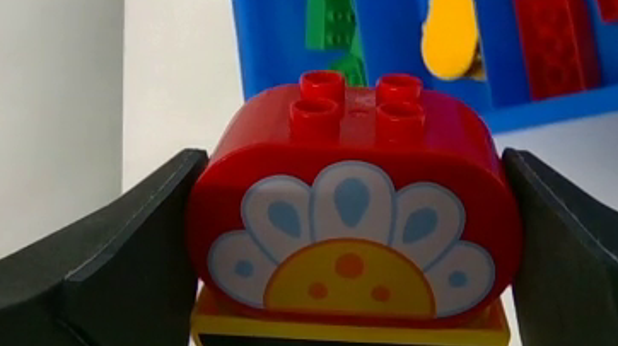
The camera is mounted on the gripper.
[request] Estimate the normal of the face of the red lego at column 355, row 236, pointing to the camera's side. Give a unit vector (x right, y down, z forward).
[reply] (-0.10, 0.46, -0.88)
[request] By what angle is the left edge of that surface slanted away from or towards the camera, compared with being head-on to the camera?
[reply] 3 degrees away
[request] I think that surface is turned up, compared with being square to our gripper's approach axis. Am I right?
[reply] Yes
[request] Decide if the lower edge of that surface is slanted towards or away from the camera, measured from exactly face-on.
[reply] Away
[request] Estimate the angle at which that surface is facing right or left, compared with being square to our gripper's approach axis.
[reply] 2 degrees left
